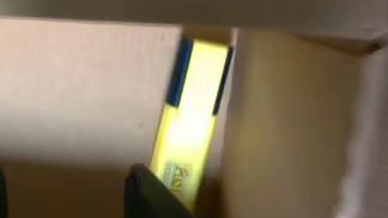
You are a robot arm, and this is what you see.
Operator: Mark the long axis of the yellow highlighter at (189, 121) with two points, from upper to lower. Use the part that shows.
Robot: (208, 42) and (168, 202)
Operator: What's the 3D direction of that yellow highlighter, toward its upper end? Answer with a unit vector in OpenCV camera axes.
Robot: x=0.24, y=-0.94, z=-0.23
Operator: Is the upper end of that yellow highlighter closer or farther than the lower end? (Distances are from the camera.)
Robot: closer
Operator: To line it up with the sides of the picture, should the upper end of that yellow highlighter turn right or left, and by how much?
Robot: turn it 14° left
